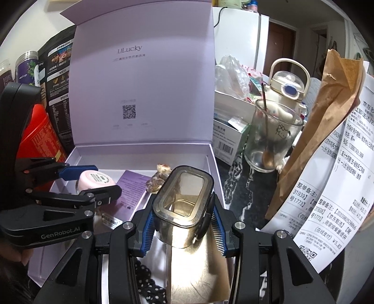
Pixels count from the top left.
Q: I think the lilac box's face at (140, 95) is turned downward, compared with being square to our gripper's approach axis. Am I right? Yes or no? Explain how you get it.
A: Normal (right, down, forward): x=0.03, y=0.36, z=-0.93
Fingers: x=-0.02, y=-0.20, z=0.98
Result: Yes
